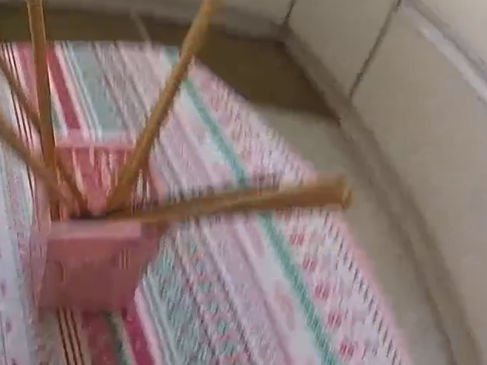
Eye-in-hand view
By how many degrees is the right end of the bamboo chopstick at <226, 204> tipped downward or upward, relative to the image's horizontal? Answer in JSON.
{"direction": "up", "degrees": 6}

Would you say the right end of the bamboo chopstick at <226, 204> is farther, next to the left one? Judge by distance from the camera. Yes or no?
No

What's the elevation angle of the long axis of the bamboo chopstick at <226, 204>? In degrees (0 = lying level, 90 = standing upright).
49°

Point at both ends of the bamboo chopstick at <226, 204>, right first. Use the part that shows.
<350, 191> and <100, 219>

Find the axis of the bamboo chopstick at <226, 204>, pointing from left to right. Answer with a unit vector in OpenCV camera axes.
(0.83, -0.13, -0.54)

